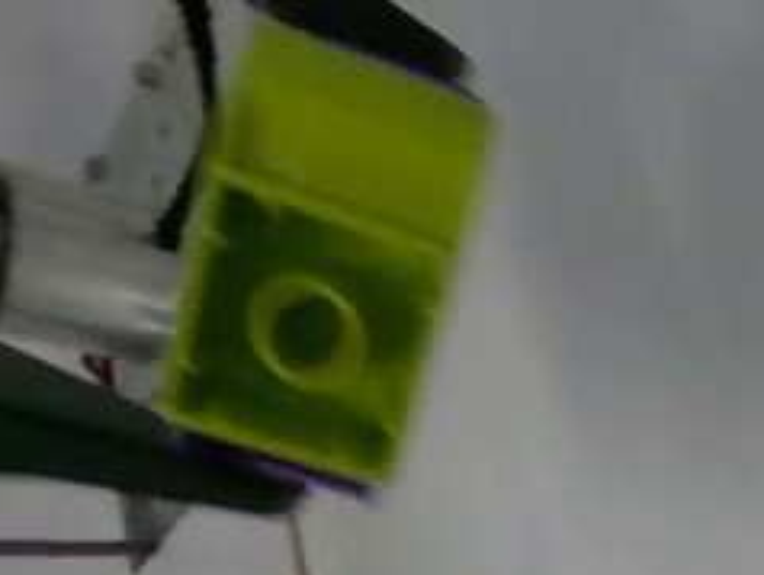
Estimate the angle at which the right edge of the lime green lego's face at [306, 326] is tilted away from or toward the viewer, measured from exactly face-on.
6 deg toward
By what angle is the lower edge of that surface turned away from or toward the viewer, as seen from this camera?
6 deg away
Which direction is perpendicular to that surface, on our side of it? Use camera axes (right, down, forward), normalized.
(-0.04, 0.07, -1.00)
